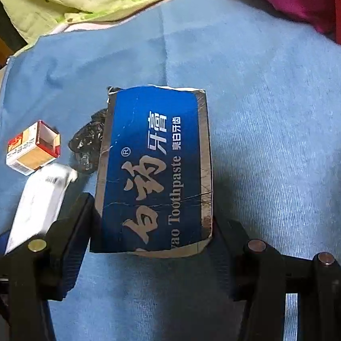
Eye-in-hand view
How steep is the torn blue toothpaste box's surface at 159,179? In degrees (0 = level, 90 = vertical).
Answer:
26 degrees
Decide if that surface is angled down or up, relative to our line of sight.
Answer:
up
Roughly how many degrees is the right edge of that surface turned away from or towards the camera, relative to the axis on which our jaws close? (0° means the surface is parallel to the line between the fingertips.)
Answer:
5 degrees towards
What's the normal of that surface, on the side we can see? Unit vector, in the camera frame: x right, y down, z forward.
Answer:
x=0.01, y=-0.38, z=-0.92
